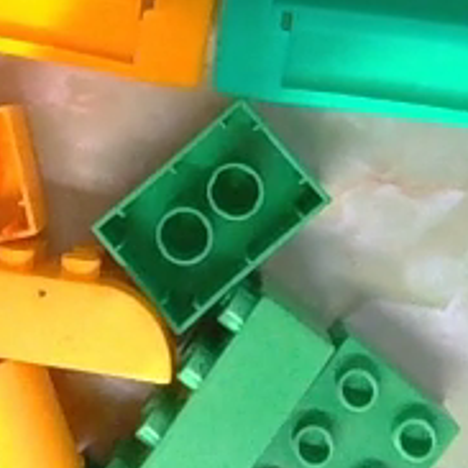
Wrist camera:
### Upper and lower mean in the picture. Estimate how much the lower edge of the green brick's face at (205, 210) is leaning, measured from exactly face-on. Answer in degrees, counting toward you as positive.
-3

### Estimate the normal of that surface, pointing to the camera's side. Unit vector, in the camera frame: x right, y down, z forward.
(0.03, 0.07, -1.00)

